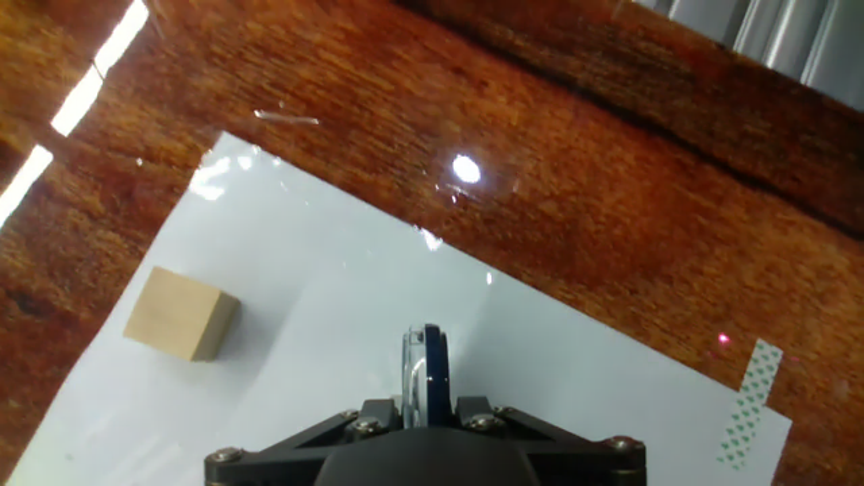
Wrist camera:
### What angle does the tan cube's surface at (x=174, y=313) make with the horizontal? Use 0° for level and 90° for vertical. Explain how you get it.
Normal (right, down, forward): (0.06, -0.16, -0.98)
Up: (0.06, -0.20, -0.98)
Result: 2°

